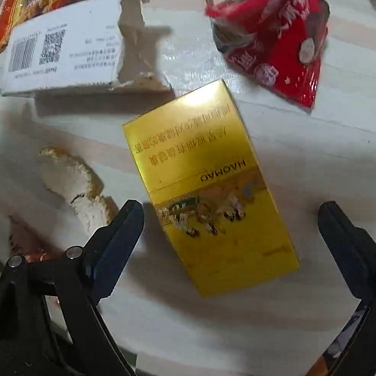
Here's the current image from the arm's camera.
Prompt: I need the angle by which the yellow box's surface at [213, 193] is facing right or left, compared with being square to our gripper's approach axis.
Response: Left by 1°.

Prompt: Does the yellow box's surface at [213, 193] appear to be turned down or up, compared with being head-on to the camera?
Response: Down.

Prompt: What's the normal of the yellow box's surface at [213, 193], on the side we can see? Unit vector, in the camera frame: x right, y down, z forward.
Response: [-0.19, 0.22, -0.95]

